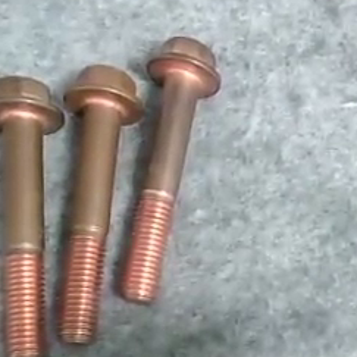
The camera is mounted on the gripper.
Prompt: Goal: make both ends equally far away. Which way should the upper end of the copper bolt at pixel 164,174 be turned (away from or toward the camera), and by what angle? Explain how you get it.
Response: Ends: upper 193,40; lower 135,301
Axis, lower to upper (right, down, forward): (0.21, -0.90, 0.37)
Result: Turn it toward the camera by 22°.

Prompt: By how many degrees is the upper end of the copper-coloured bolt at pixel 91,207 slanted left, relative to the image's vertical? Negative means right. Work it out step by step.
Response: Ends: upper 108,66; lower 75,343
Result: -7

